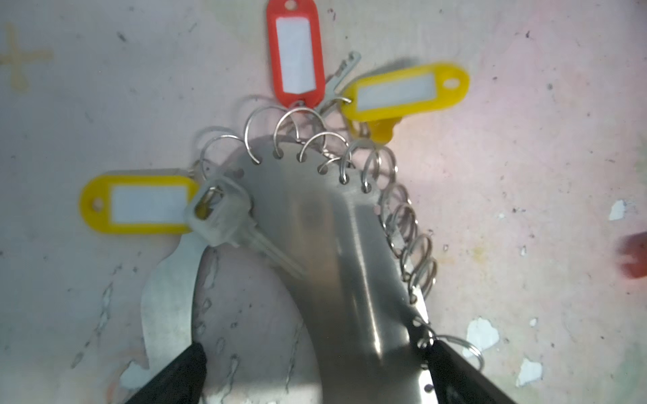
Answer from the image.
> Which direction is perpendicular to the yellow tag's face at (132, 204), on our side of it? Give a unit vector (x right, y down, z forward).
(0.16, -0.04, -0.99)
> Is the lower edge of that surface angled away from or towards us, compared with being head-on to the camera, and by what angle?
towards us by 1°
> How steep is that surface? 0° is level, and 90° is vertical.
0°
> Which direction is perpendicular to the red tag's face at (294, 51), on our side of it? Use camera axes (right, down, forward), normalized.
(0.17, -0.03, -0.99)
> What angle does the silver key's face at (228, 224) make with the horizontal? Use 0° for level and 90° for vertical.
6°
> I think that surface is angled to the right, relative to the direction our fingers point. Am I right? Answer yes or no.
yes
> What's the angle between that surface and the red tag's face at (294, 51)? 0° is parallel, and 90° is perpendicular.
6°
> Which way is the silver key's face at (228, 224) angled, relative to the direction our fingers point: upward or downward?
upward
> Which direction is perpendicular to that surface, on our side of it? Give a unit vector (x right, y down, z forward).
(0.23, 0.04, -0.97)
